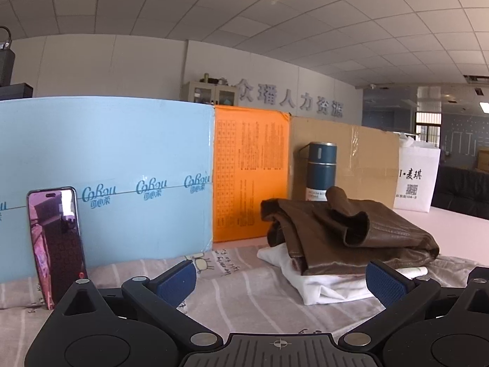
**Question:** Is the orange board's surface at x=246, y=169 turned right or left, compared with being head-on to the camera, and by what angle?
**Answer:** Right by 23°

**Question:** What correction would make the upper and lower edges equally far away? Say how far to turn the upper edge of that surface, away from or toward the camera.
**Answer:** Turn it away from the camera by 5°

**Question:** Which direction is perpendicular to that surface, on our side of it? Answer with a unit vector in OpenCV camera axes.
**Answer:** (0.38, 0.13, -0.92)

